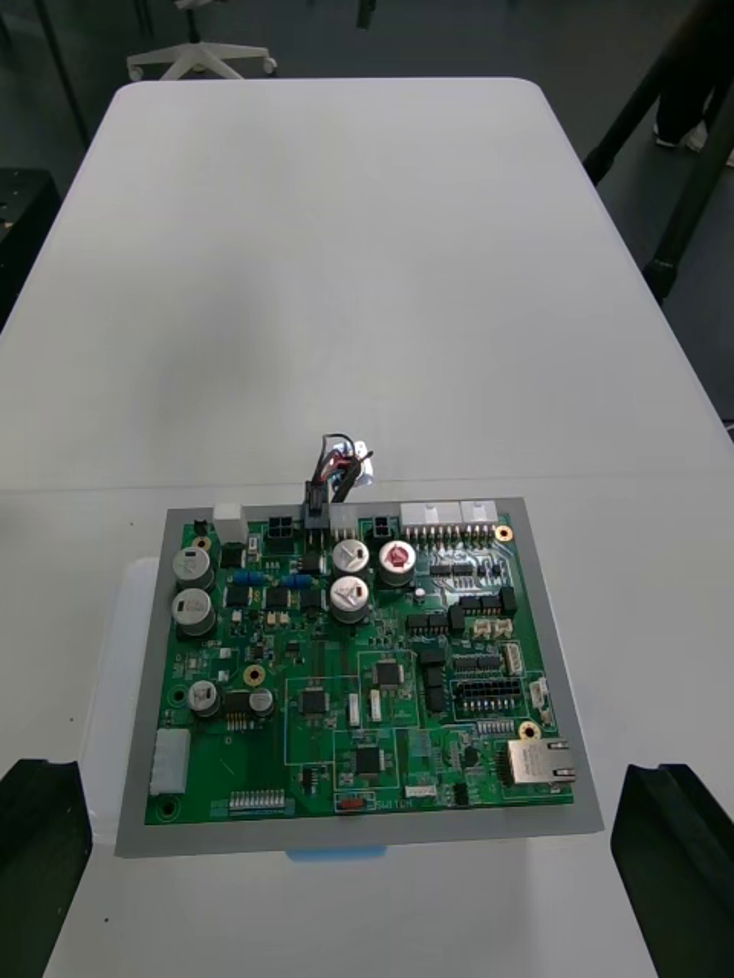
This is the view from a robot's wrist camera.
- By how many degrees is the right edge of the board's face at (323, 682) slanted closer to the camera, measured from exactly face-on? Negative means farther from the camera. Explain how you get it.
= Normal (right, down, forward): [0.00, -0.57, -0.83]
Result: 4
